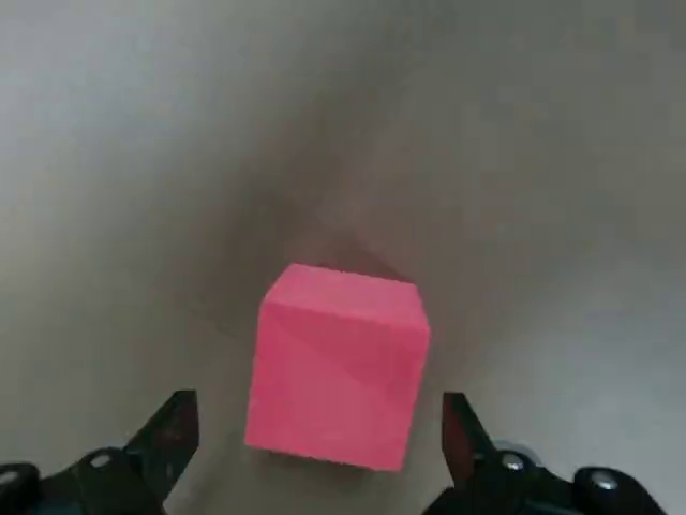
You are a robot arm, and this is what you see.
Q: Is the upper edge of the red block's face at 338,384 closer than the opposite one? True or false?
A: true
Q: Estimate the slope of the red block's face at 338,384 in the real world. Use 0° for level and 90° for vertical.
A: 2°
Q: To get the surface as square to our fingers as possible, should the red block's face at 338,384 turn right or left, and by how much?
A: turn it 2° right
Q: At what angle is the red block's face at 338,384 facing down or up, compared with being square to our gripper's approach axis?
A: 3° down
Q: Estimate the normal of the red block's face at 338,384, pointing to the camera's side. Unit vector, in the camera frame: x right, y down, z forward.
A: (-0.06, 0.16, -0.98)
